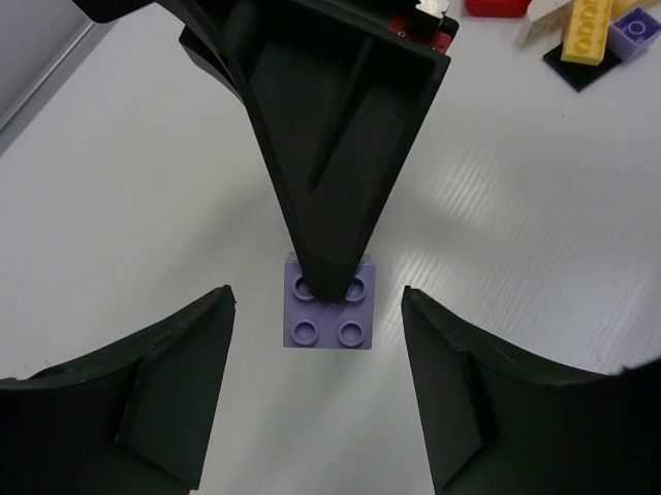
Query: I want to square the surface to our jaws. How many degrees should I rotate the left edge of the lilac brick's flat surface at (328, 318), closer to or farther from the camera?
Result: turn it farther from the camera by 2°
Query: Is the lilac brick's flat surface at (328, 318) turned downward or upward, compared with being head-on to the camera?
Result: downward
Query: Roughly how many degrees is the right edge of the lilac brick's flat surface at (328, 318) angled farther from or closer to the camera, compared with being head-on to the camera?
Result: farther from the camera by 1°
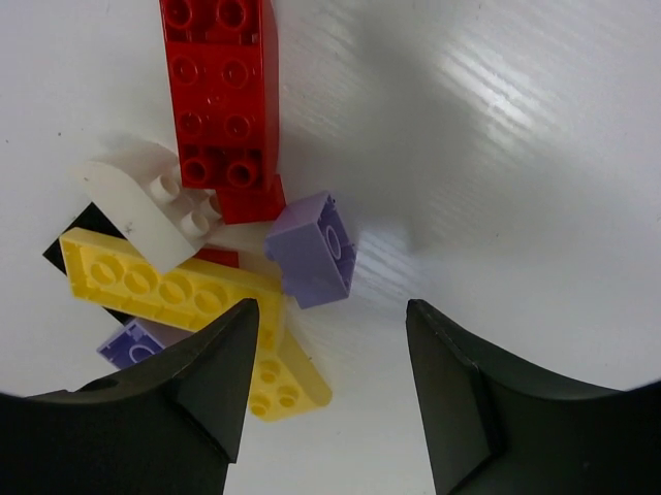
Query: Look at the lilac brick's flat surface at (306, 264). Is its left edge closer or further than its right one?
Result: further
